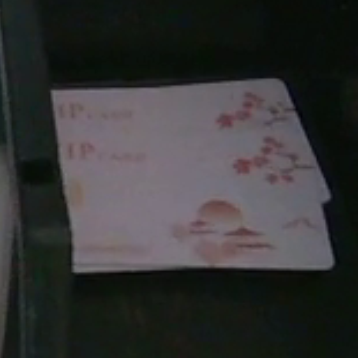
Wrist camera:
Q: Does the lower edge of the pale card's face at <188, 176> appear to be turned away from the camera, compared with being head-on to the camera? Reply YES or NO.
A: NO
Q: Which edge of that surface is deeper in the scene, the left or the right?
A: Right
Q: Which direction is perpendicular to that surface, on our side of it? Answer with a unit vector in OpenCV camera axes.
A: x=0.19, y=-0.69, z=-0.70
